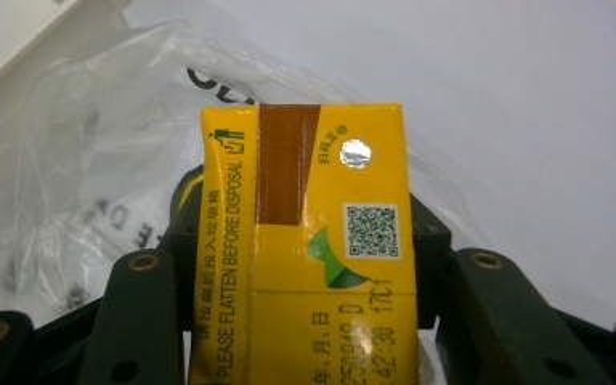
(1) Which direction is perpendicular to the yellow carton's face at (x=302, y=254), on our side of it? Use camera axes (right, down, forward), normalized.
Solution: [0.04, -0.24, -0.97]
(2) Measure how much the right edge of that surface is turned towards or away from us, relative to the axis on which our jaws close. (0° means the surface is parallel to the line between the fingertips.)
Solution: Towards us by 3°
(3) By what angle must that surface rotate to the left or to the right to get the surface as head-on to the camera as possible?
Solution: Turn it to the left by 2°
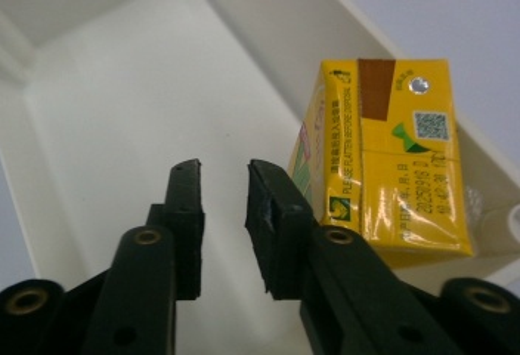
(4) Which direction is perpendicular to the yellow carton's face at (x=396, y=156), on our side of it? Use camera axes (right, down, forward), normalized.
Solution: [0.00, -0.30, -0.95]
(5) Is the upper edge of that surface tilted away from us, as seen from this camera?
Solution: Yes
